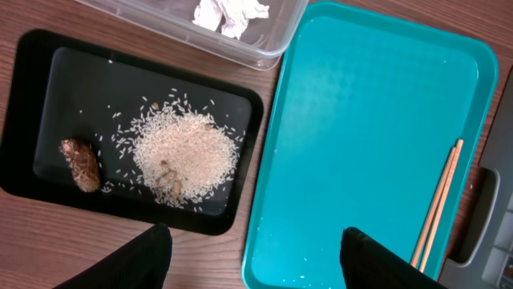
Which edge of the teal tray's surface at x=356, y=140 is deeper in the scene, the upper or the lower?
Lower.
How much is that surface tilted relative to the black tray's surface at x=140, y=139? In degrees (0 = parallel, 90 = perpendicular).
0°.
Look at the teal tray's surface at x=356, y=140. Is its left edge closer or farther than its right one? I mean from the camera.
Closer.
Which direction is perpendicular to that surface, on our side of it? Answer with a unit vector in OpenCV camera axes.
(0.11, 0.14, -0.98)
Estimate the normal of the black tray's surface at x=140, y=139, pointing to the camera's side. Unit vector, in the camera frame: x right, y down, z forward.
(0.11, 0.13, -0.99)
